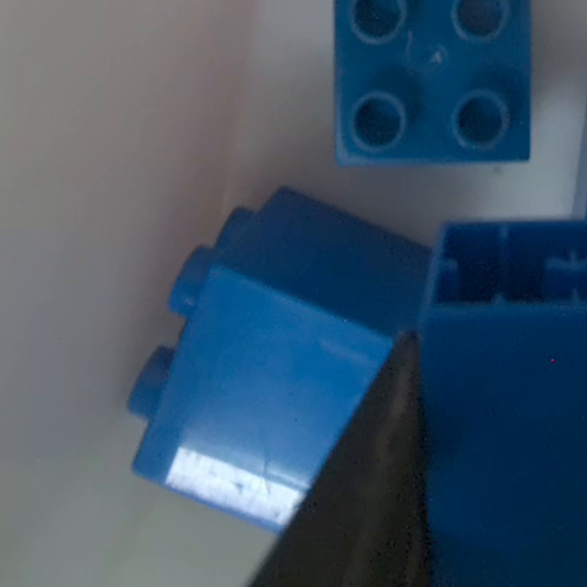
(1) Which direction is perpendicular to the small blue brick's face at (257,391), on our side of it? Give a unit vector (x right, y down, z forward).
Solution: x=-0.27, y=0.40, z=-0.88
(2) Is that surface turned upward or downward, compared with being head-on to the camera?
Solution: downward
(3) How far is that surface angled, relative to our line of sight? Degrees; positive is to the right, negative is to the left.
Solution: -20
